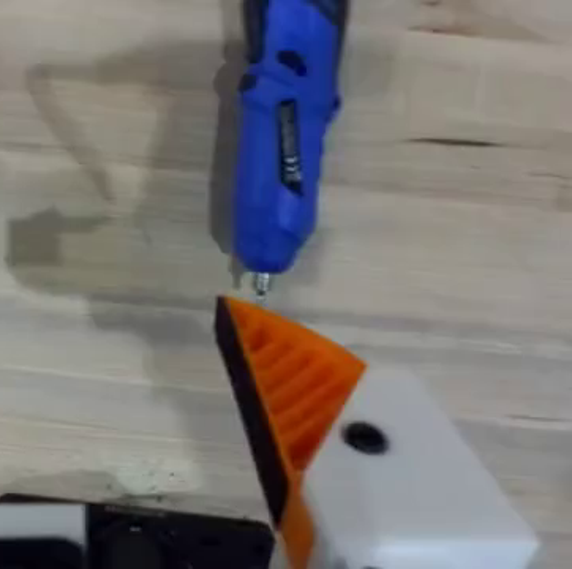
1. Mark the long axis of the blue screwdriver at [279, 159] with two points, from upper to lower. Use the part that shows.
[301, 0] and [259, 301]
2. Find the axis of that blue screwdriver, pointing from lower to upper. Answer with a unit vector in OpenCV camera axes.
[0.14, -0.96, -0.22]
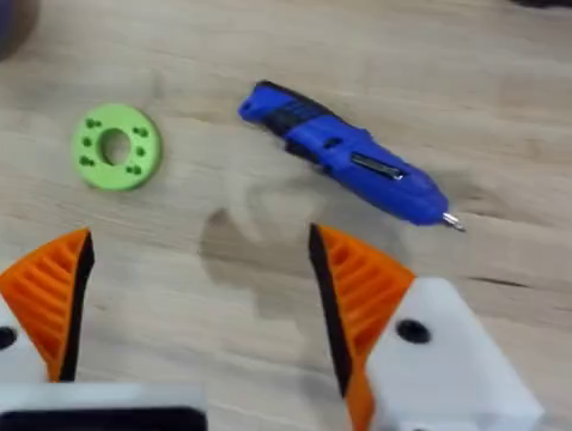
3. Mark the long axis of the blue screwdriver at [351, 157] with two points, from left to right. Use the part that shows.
[250, 91] and [464, 231]
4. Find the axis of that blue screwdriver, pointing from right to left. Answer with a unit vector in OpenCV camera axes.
[-0.81, -0.58, -0.03]
